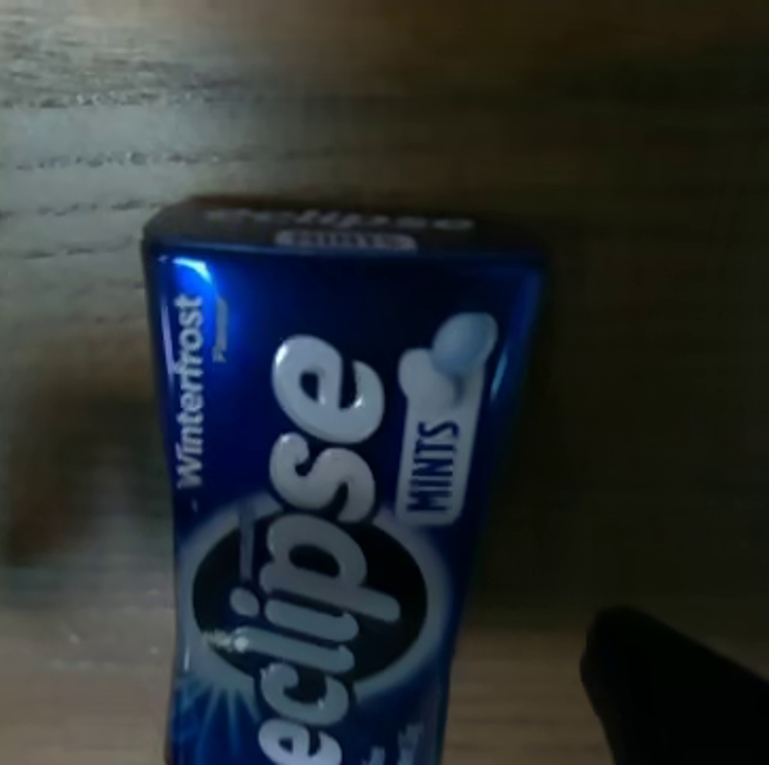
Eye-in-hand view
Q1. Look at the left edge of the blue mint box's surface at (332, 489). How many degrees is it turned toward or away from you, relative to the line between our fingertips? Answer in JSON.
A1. {"direction": "away", "degrees": 4}

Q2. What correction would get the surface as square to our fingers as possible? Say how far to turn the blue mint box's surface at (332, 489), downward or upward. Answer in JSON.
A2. {"turn": "down", "degrees": 7}

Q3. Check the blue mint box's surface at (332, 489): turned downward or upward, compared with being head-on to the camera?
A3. Down.

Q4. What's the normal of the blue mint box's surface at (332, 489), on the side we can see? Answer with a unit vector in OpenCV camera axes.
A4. (0.05, 0.35, -0.93)

